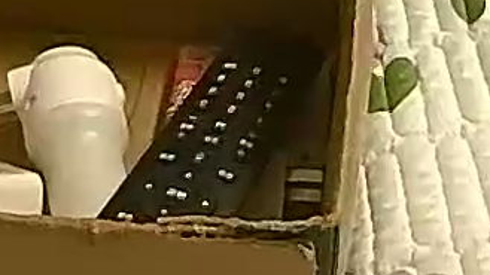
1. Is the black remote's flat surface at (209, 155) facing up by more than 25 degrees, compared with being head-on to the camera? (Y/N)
Y
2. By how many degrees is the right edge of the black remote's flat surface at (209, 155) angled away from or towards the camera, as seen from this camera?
0 degrees
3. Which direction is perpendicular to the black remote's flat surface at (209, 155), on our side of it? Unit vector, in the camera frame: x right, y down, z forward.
(0.02, -0.77, -0.64)
